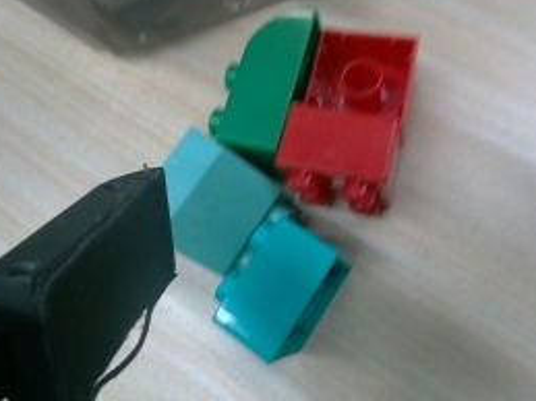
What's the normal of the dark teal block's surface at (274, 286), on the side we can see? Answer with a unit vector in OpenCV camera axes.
x=-0.28, y=-0.23, z=-0.93
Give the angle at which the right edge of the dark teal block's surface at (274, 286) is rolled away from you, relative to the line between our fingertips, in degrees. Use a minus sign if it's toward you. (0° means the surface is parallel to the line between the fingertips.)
-8
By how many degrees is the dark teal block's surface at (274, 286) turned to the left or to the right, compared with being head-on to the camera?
Left by 16°.
